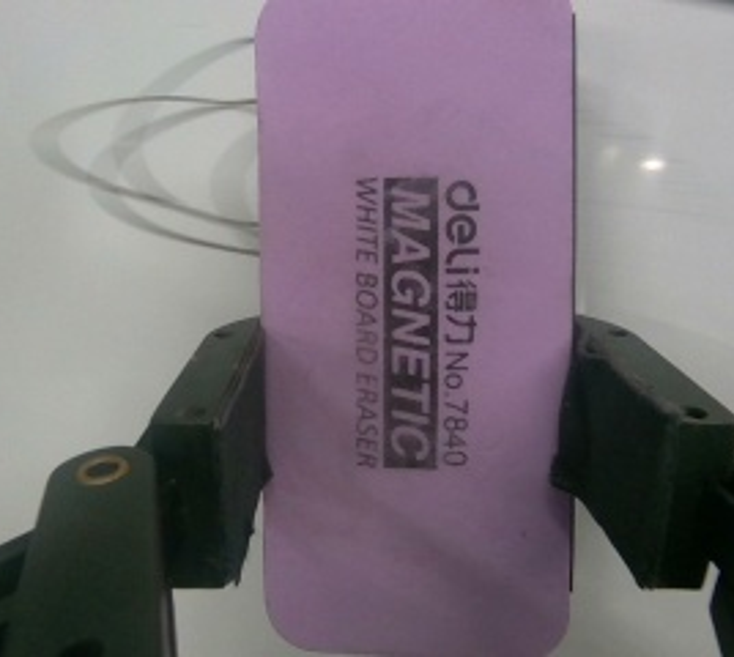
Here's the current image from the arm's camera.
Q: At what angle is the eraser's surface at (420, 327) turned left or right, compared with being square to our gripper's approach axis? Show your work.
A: Normal (right, down, forward): [-0.10, 0.13, -0.99]
Fingers: [-0.01, -0.31, 0.95]
Result: Left by 7°.
